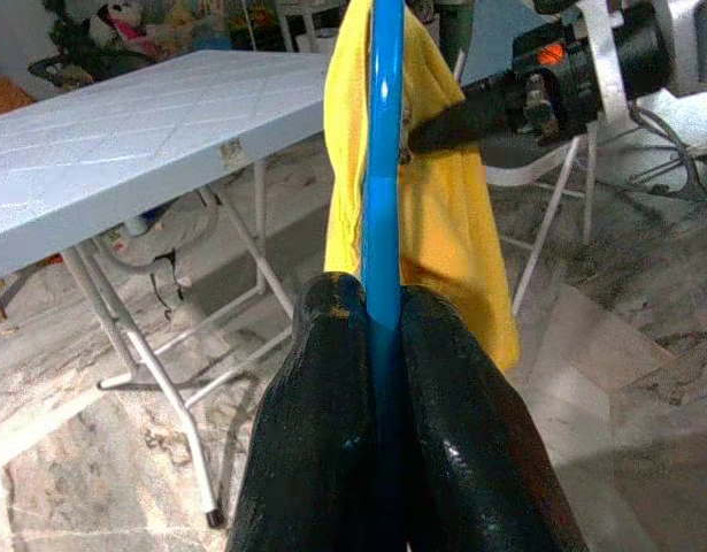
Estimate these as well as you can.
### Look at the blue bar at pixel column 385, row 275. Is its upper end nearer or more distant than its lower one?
more distant

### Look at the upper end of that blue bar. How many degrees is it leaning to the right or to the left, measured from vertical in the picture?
left by 1 degree

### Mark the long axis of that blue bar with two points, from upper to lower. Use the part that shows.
column 380, row 0 and column 390, row 550

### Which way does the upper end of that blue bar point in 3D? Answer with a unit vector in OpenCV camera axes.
[0.01, -0.91, 0.42]

